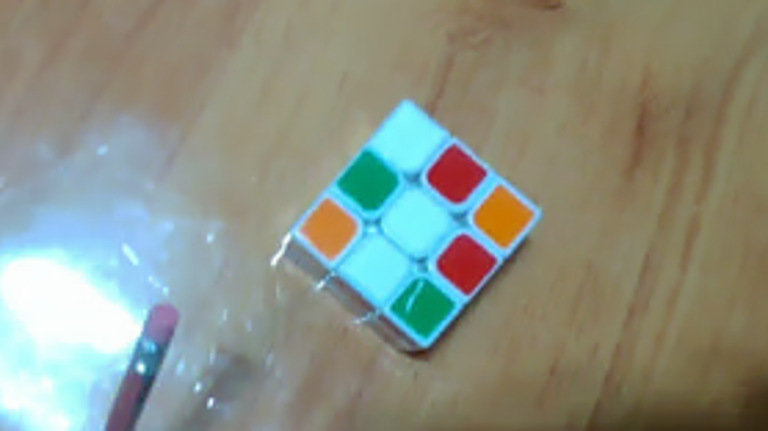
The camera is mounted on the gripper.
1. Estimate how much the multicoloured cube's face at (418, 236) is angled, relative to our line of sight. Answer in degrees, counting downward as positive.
-6
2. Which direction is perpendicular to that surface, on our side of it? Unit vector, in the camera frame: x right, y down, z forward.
(0.13, -0.11, -0.98)
